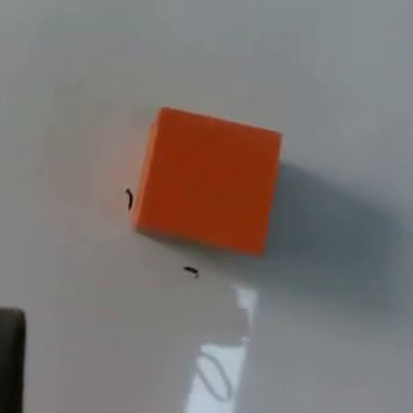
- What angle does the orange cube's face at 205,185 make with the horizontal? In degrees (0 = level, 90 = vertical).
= 2°
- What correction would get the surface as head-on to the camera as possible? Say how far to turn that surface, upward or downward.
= turn it 8° downward
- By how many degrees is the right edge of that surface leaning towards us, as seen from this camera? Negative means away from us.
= -5
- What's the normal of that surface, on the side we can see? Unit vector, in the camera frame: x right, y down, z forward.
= x=0.08, y=-0.11, z=-0.99
